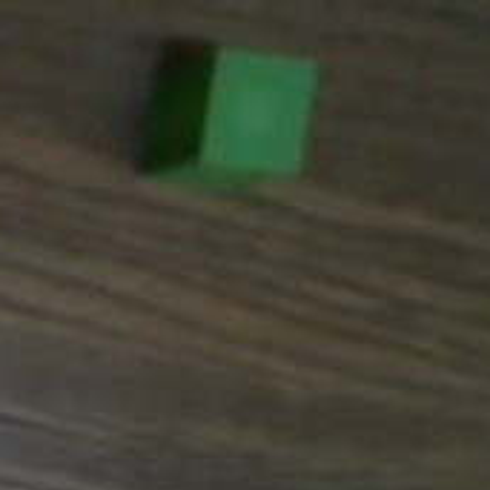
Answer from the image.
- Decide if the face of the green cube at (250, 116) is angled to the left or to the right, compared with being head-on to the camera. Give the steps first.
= Normal (right, down, forward): (0.60, -0.05, -0.79)
Result: Right.
